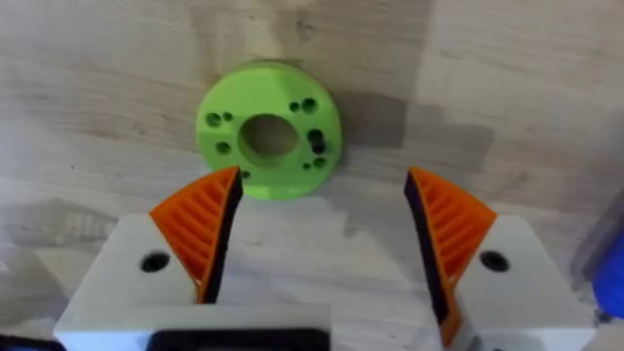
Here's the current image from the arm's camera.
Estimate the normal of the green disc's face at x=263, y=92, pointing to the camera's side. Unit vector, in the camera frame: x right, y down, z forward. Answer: (-0.03, 0.51, -0.86)
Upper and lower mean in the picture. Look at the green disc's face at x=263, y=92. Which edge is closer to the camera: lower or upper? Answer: the upper edge
